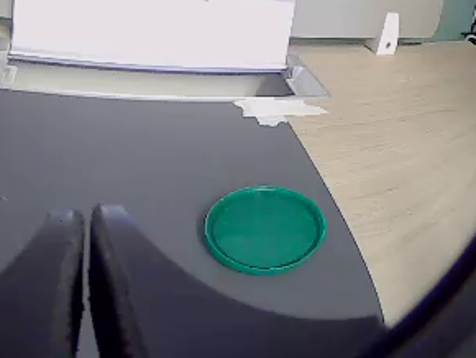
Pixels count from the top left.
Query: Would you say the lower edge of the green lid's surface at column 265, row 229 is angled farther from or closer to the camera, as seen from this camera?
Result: Closer
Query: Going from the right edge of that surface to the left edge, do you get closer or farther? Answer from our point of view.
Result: Closer
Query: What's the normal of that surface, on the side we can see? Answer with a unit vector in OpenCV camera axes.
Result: x=0.22, y=-0.73, z=-0.64
